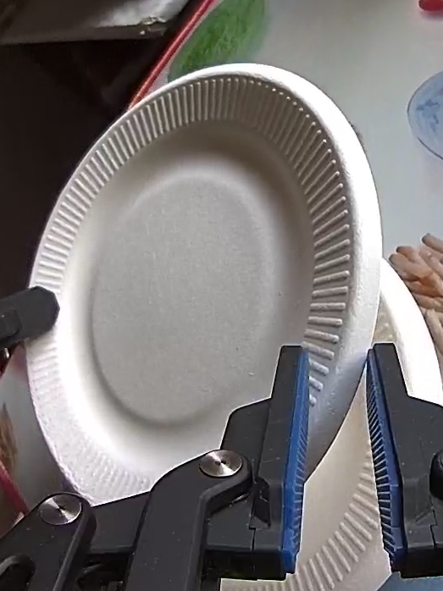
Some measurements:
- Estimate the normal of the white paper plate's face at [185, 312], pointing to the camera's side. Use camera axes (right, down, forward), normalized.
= [-0.64, -0.20, -0.74]
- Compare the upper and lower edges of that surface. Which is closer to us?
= lower
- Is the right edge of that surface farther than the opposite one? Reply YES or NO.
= NO
